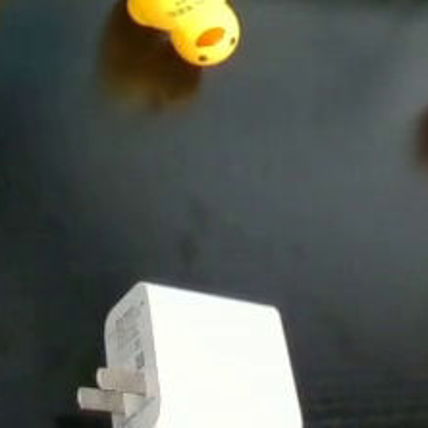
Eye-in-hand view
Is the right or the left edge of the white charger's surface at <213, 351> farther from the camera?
right
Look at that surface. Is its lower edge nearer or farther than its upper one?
nearer
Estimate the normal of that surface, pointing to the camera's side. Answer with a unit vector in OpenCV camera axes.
(0.52, -0.53, -0.67)
